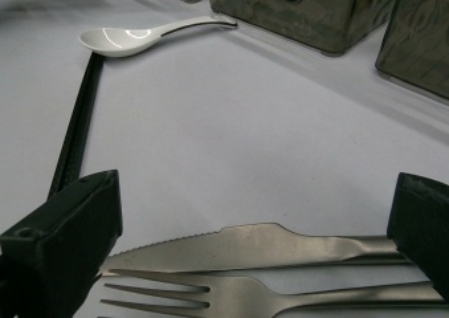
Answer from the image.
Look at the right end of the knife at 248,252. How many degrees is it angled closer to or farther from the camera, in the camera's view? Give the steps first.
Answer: Ends: right 405,246; left 102,256
Axis, left to right (right, down, forward): x=0.99, y=-0.07, z=-0.12
Result: closer by 4°
